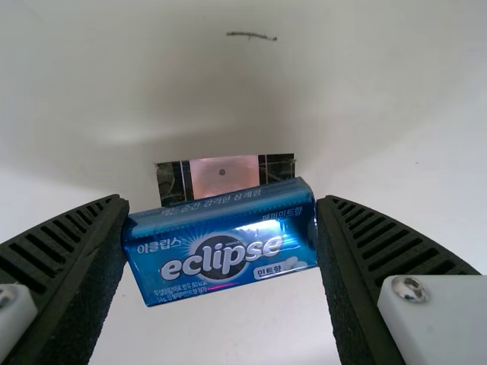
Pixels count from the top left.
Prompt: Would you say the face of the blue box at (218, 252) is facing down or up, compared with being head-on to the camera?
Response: Down

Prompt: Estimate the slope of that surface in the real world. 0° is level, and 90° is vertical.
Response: 3 degrees

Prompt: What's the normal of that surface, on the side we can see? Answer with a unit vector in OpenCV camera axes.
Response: (0.13, 0.31, -0.94)

